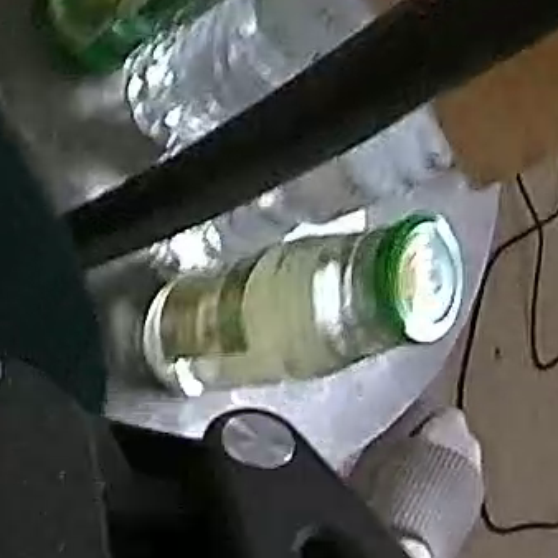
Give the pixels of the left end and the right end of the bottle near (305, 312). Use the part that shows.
(141, 348) and (465, 266)
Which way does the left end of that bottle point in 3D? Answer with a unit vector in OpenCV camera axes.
(-0.69, 0.16, 0.70)
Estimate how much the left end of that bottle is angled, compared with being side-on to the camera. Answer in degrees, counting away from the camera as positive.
45
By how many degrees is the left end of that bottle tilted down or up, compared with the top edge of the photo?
14° down.
